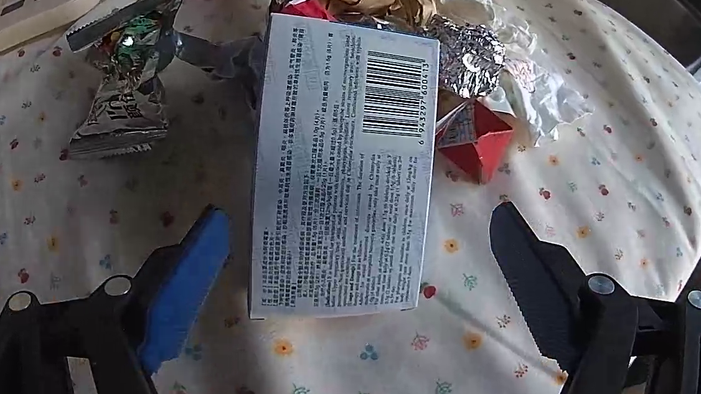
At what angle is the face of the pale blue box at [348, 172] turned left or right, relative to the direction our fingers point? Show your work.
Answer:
Normal (right, down, forward): x=0.26, y=0.16, z=-0.95
Fingers: x=0.01, y=-0.48, z=0.88
Result: 16° right
